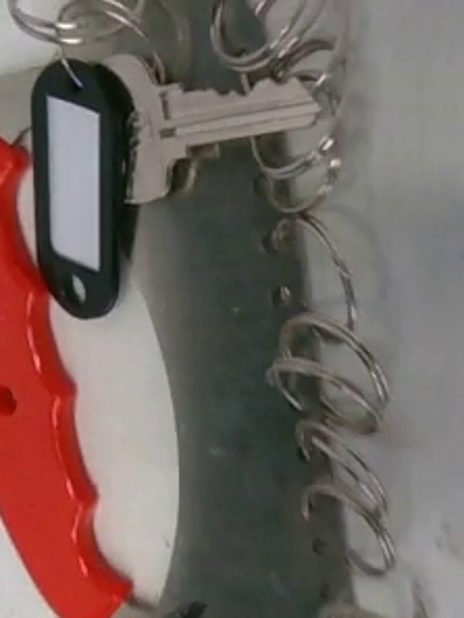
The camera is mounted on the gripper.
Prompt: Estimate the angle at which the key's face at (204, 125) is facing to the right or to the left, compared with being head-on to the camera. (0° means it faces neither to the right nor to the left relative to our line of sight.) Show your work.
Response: Normal (right, down, forward): [-0.44, 0.17, -0.88]
Result: 28° left

